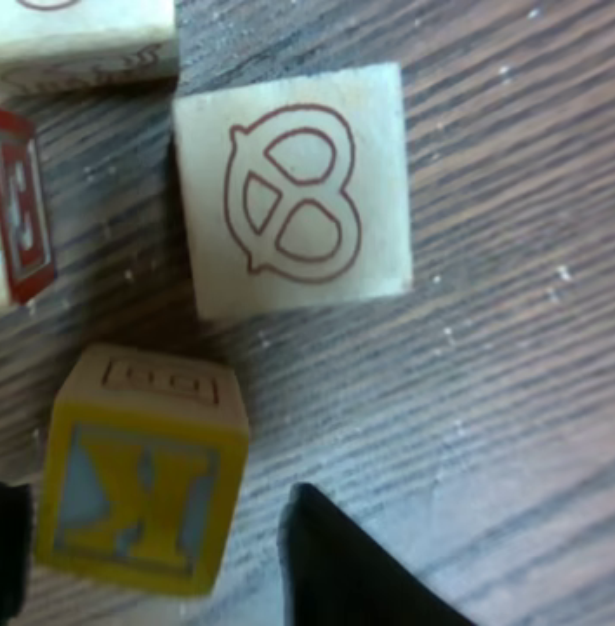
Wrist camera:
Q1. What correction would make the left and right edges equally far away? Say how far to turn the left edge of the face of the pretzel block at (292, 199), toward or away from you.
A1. turn it away from me by 9 degrees

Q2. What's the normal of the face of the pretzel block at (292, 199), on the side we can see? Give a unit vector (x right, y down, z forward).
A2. (0.19, 0.21, -0.96)

